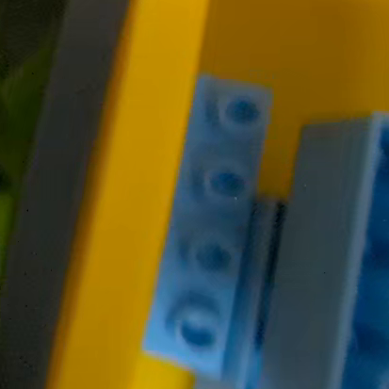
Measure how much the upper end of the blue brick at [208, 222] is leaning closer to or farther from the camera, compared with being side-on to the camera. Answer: 4 deg farther
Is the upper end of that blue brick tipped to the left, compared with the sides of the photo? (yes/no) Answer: No
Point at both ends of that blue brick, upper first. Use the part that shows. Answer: [232, 79] and [183, 368]
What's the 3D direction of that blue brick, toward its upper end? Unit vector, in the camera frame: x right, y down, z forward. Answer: x=0.19, y=-0.98, z=0.09
